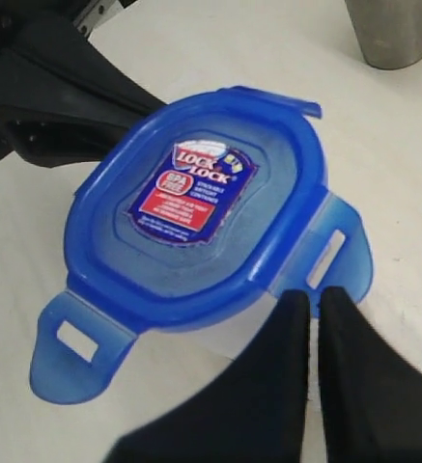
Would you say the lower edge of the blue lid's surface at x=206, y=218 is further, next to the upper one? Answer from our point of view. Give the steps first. Normal (right, down, forward): (-0.43, -0.47, -0.77)
Result: Nope.
